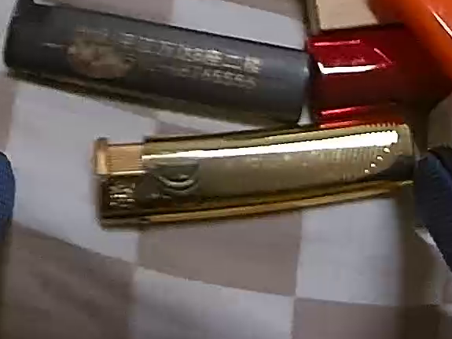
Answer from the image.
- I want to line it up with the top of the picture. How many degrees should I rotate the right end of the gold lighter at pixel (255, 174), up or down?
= turn it 7° down
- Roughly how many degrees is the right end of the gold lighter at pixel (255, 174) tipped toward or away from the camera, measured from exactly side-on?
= 5° away
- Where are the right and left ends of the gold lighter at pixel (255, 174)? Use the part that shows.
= (414, 149) and (95, 187)
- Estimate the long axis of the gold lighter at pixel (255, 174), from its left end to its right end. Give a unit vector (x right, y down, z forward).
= [0.99, -0.10, 0.02]
